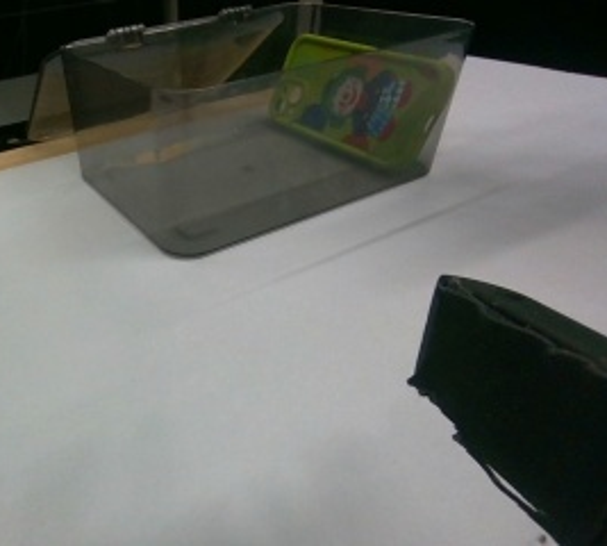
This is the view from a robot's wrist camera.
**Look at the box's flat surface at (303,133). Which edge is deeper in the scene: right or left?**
right

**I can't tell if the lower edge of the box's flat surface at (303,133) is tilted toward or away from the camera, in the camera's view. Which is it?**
away

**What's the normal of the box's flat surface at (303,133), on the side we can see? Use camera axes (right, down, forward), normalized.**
[0.66, 0.49, -0.57]

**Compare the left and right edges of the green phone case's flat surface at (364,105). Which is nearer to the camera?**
left

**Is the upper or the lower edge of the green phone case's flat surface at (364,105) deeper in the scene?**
lower

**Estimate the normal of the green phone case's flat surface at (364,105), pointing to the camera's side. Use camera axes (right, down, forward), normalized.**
[0.67, 0.48, -0.56]

